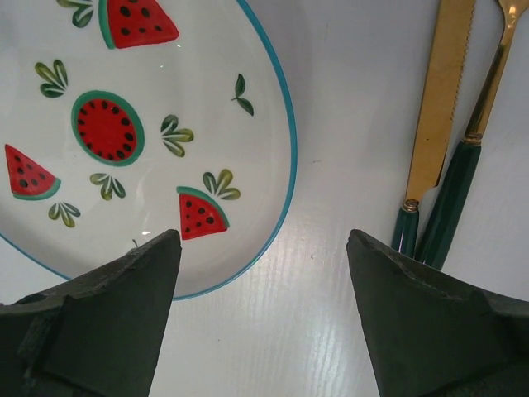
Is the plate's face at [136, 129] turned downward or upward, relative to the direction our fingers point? upward
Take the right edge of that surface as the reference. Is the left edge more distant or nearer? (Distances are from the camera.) more distant
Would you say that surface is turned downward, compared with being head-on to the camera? yes
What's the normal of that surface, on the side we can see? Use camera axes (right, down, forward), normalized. (-0.15, 0.47, -0.87)
